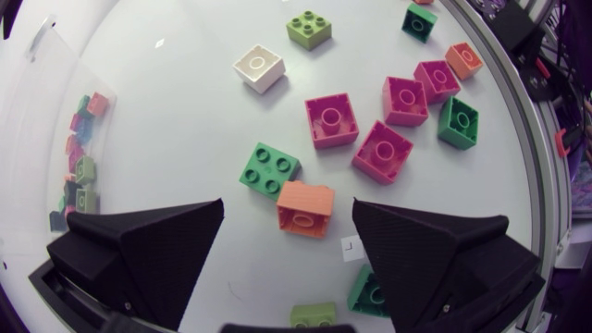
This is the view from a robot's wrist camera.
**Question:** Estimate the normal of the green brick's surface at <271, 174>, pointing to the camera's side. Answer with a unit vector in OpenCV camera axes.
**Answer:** x=-0.14, y=-0.21, z=-0.97

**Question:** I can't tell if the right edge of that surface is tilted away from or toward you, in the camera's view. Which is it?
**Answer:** toward

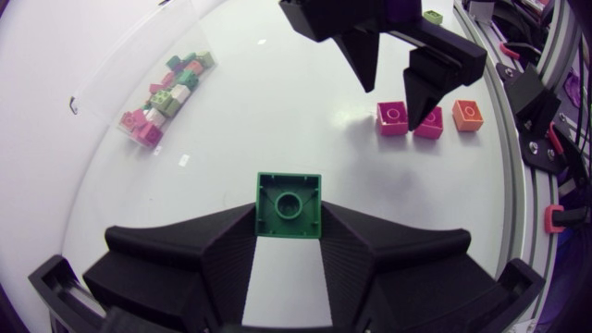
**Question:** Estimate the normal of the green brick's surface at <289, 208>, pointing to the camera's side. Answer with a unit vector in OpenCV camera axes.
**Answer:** x=0.05, y=-0.32, z=-0.95

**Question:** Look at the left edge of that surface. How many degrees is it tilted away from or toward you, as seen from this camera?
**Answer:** toward by 1 deg

